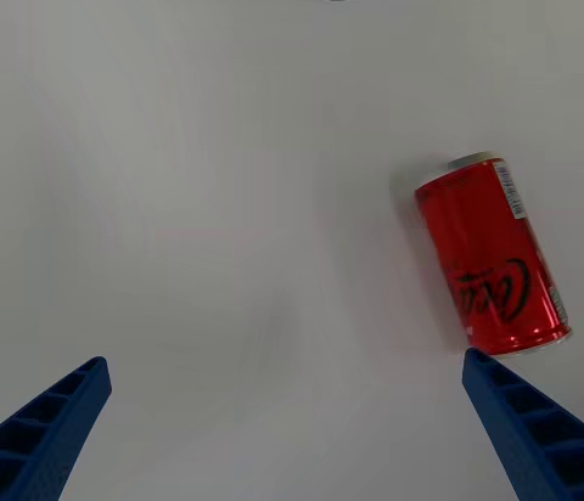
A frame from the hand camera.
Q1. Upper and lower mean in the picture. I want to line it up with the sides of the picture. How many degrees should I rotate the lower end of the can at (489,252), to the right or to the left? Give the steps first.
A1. Ends: lower (524,351); upper (455,160)
Result: Turn it 20 deg left

